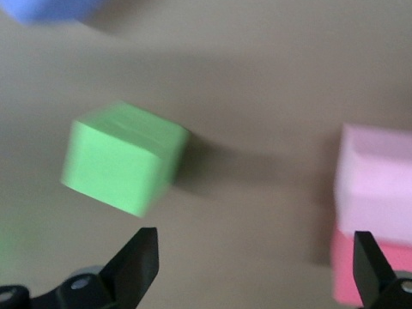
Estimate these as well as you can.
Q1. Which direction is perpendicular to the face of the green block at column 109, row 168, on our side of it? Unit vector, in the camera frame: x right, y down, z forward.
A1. [-0.29, 0.41, -0.86]

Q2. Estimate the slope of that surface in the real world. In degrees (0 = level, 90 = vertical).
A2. 0°

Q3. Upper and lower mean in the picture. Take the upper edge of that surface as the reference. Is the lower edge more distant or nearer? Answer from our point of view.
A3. more distant

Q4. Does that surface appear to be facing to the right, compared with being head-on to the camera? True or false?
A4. false

